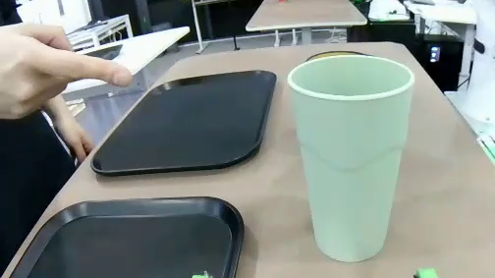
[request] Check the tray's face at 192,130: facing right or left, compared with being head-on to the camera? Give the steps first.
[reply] Normal (right, down, forward): x=-0.16, y=-0.86, z=-0.48
Result: left
